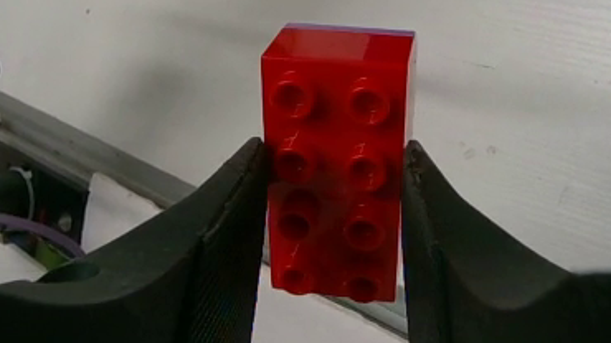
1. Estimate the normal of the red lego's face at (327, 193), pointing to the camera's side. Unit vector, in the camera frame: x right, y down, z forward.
x=-0.18, y=0.47, z=-0.87
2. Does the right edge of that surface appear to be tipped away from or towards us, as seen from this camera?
towards
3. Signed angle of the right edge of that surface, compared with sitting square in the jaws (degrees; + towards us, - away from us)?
5
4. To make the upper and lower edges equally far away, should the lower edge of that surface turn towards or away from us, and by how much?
turn it 30 degrees towards us
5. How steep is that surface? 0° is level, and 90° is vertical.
36 degrees
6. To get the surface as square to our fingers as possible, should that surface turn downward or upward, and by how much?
turn it 31 degrees down
